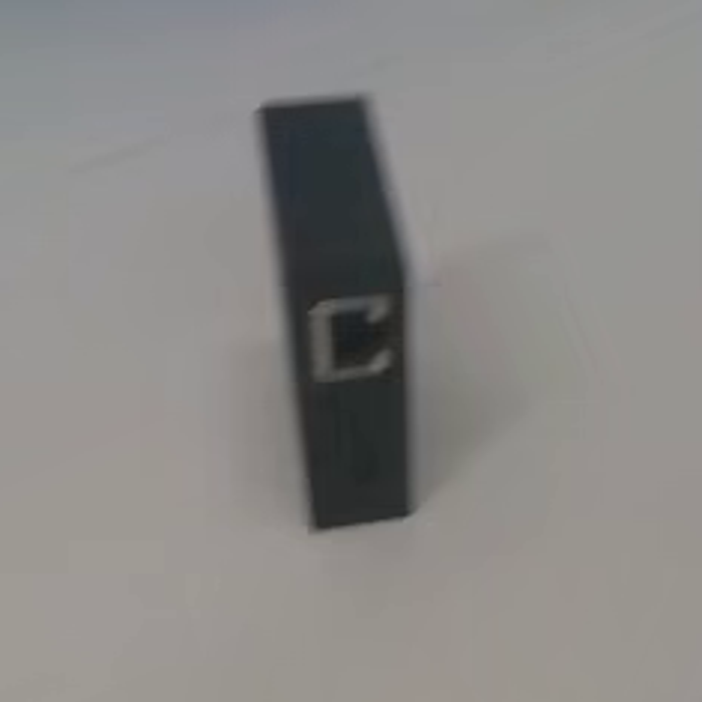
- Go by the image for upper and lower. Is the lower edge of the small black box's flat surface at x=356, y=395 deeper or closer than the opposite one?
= deeper
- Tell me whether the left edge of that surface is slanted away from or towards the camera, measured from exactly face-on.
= towards the camera
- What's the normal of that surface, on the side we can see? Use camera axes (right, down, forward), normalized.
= x=0.14, y=0.54, z=-0.83
